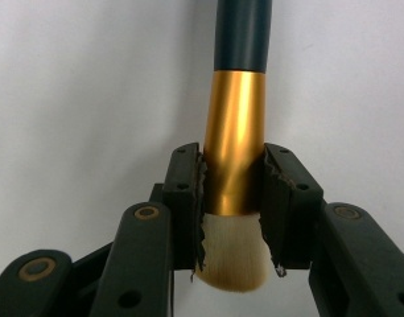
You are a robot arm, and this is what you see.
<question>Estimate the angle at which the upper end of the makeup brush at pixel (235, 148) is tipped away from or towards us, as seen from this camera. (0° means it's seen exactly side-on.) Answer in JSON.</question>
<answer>{"direction": "towards", "degrees": 4}</answer>
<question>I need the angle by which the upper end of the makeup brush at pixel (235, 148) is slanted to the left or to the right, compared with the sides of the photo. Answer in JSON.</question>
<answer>{"direction": "right", "degrees": 2}</answer>
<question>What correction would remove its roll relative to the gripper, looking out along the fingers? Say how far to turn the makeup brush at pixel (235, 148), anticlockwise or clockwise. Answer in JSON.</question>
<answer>{"turn": "anticlockwise", "degrees": 1}</answer>
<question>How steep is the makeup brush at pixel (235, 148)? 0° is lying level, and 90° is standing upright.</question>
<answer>8 degrees.</answer>
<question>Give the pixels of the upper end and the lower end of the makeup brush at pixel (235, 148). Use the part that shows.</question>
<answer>(239, 0) and (230, 290)</answer>
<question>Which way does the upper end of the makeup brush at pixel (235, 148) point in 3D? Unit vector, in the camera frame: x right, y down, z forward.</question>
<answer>[0.02, -1.00, -0.09]</answer>
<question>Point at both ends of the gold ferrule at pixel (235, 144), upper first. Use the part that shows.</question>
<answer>(238, 70) and (231, 216)</answer>
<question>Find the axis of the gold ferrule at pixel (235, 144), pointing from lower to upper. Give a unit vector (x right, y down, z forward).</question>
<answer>[0.04, -1.00, -0.07]</answer>
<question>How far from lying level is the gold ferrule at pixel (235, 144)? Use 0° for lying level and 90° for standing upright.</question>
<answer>10 degrees.</answer>
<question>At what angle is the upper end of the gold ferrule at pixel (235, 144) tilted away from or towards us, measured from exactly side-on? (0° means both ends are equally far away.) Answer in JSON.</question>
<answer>{"direction": "towards", "degrees": 1}</answer>
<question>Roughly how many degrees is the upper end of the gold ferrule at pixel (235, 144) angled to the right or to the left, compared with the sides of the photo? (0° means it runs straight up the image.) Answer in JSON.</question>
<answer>{"direction": "right", "degrees": 3}</answer>
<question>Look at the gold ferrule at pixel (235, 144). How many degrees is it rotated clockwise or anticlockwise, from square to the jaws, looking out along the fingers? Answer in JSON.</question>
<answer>{"direction": "clockwise", "degrees": 2}</answer>
